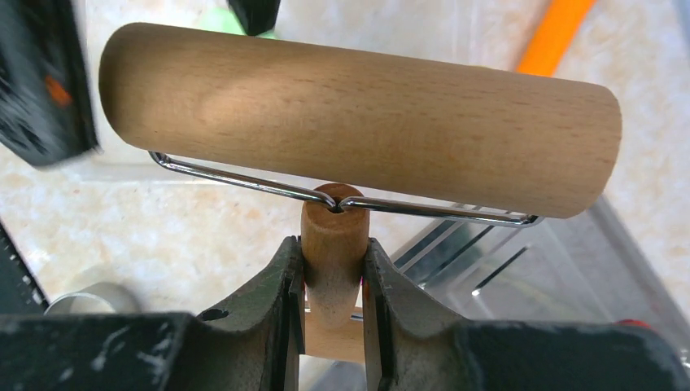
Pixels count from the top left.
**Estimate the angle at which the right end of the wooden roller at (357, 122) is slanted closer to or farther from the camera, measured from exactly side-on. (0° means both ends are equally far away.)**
closer by 5 degrees

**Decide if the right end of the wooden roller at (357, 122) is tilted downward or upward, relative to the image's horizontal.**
down

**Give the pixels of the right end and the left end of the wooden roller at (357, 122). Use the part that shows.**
(615, 163) and (98, 83)

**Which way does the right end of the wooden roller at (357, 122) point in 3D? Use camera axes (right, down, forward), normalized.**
(0.98, 0.17, -0.06)

